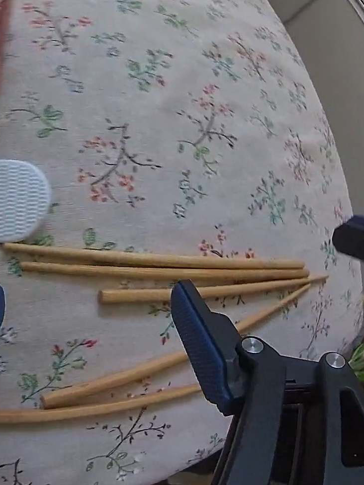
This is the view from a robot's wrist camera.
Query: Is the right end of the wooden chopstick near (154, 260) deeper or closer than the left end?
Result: Deeper.
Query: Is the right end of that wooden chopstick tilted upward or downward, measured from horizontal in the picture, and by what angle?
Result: 3° downward.
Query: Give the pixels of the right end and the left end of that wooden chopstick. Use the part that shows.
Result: (304, 264) and (4, 247)
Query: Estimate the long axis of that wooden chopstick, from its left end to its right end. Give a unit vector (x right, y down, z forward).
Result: (0.83, 0.07, 0.55)
